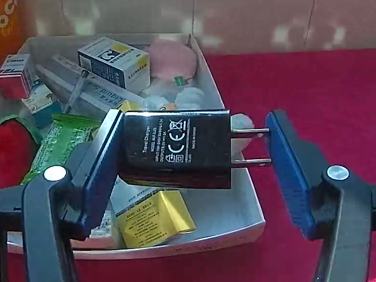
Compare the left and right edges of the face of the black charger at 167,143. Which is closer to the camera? The right edge.
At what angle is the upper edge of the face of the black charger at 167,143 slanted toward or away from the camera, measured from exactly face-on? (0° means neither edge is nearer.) Away from the camera by 22°.
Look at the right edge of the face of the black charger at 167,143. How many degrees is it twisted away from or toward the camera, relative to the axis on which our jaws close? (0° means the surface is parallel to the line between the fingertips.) Toward the camera by 9°.
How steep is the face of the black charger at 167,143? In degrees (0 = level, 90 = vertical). 23°.
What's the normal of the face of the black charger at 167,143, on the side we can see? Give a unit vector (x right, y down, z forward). [-0.17, -0.38, -0.91]
